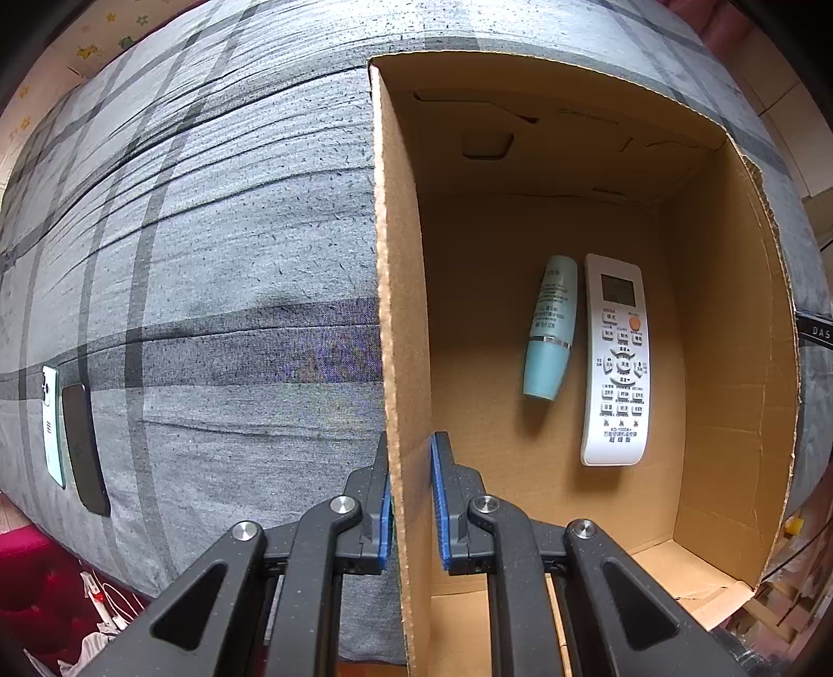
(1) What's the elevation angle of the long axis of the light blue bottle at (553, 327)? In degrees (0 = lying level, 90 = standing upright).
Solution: 1 degree.
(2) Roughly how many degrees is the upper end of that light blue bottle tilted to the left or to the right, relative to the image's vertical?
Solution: 9 degrees right.
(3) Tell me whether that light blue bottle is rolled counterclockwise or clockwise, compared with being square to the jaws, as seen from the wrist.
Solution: CW.
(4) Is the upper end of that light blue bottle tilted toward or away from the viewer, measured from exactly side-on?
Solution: Away.
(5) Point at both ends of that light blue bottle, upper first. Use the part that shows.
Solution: (562, 255) and (539, 398)
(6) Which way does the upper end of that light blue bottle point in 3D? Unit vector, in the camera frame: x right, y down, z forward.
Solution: x=0.25, y=-0.96, z=0.13
